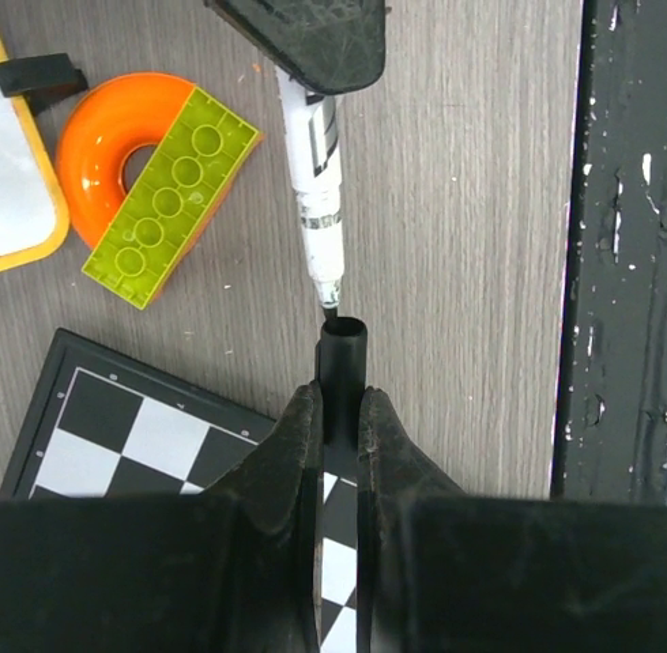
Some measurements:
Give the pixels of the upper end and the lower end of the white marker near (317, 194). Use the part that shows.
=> (301, 65) and (332, 312)
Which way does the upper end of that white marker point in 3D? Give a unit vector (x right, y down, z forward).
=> (-0.10, -0.78, -0.61)
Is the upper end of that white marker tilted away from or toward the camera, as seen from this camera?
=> toward
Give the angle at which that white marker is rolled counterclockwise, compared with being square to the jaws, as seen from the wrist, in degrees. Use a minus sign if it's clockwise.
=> 5
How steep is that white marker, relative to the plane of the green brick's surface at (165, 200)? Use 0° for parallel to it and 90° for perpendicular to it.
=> 24°
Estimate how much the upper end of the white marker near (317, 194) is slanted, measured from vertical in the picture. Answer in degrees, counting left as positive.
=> 7
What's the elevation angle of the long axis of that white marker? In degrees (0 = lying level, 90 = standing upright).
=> 23°
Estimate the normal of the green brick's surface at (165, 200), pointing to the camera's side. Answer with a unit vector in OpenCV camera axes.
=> (0.00, 0.24, -0.97)
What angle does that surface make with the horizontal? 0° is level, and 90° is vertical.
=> 1°
